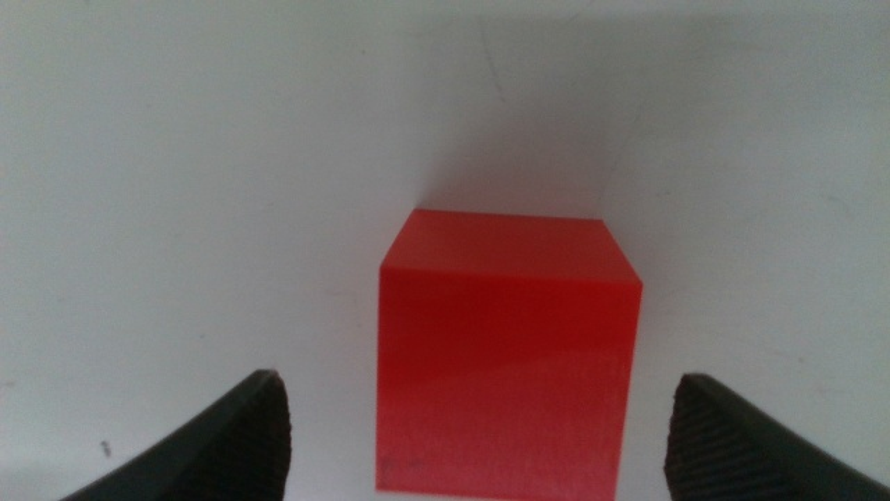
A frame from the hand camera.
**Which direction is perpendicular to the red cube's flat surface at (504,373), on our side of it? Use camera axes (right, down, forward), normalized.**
[-0.08, 0.27, -0.96]

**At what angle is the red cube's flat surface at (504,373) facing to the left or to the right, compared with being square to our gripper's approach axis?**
5 degrees left.

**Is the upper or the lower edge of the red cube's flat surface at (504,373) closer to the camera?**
Upper.

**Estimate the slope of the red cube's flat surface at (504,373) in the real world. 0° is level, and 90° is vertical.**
2 degrees.

